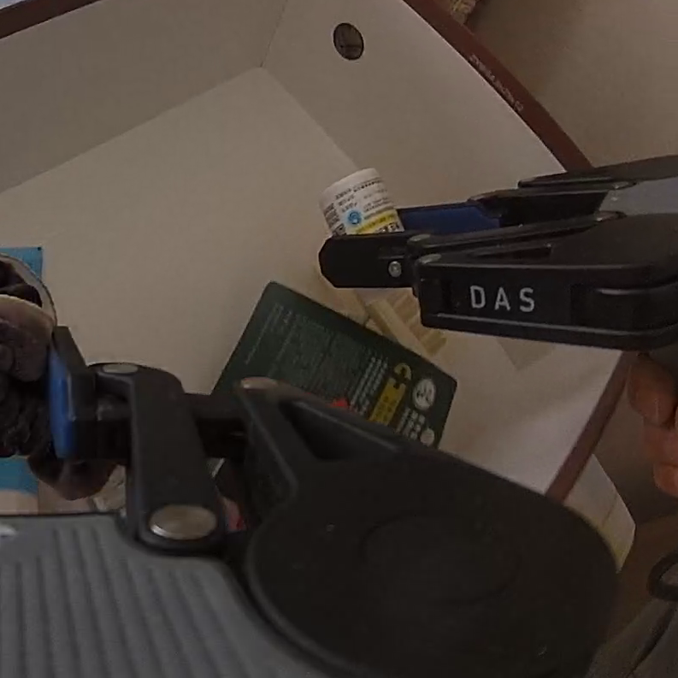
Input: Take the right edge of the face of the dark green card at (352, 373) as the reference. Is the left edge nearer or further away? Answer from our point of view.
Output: nearer
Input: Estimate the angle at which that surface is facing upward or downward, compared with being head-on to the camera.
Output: 4° downward
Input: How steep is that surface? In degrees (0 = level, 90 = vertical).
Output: 22°
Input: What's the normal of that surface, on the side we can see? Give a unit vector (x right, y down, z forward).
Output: [0.35, 0.01, -0.94]
